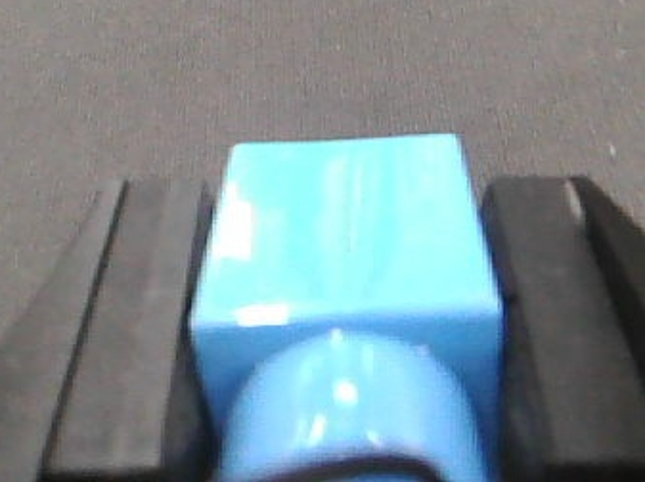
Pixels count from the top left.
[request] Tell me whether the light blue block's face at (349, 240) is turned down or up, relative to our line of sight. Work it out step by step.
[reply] Normal (right, down, forward): [-0.01, -0.73, -0.68]
Result: Up
